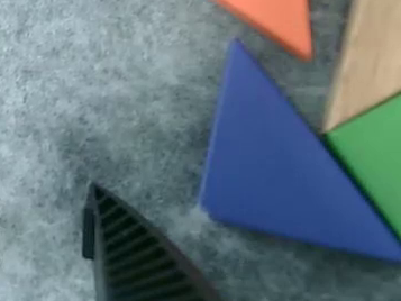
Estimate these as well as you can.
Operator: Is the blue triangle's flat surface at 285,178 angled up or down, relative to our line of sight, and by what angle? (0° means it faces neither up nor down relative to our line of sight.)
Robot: up by 4°
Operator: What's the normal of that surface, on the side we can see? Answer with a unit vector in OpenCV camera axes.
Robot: [-0.06, -0.11, -0.99]
